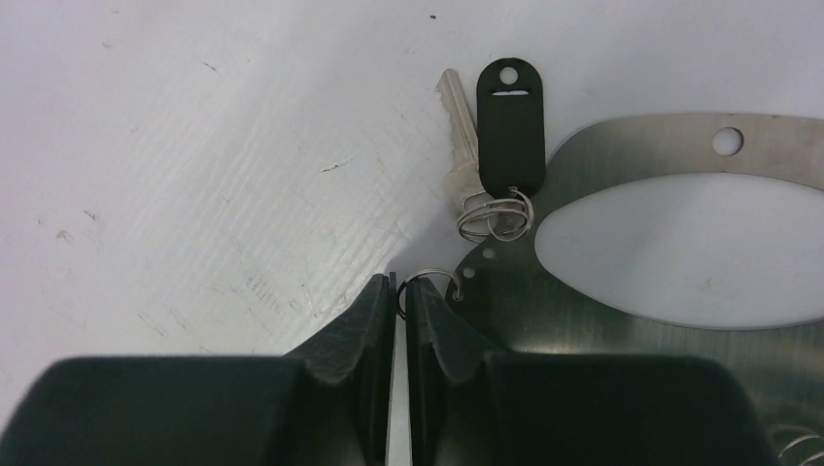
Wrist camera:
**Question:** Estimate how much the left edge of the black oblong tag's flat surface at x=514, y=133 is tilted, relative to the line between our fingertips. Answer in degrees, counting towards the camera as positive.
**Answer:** -8

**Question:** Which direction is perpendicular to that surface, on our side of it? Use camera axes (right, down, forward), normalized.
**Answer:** (-0.13, 0.09, -0.99)

